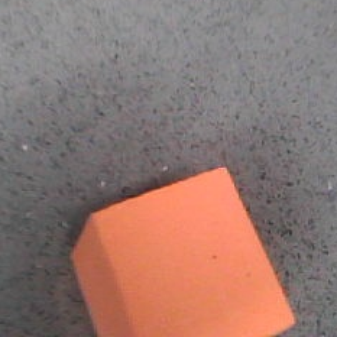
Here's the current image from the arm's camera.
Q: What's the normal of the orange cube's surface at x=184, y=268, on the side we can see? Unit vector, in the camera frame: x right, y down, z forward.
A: (0.23, -0.41, -0.88)
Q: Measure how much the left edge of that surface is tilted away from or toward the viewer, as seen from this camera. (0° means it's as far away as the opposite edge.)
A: 15° toward.
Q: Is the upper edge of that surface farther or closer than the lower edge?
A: Farther.
